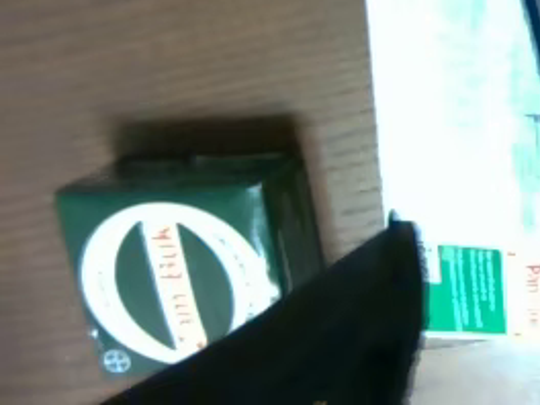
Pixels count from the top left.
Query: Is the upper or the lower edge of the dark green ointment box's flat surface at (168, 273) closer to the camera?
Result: the upper edge
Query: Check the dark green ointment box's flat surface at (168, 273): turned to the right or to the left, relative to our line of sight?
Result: to the left
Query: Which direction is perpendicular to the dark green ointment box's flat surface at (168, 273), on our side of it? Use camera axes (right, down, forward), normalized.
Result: x=-0.45, y=0.44, z=-0.77
